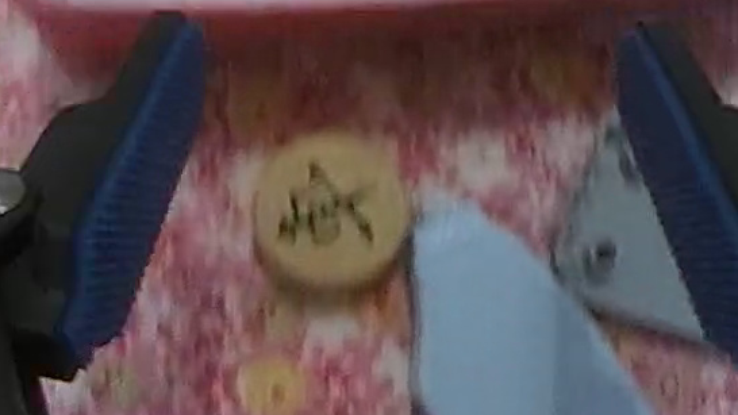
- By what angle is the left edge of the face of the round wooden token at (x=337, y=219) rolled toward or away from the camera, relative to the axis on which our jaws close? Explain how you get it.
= Normal (right, down, forward): [0.08, -0.11, -0.99]
Line between the fingertips: [1.00, 0.01, -0.03]
Result: toward by 6°
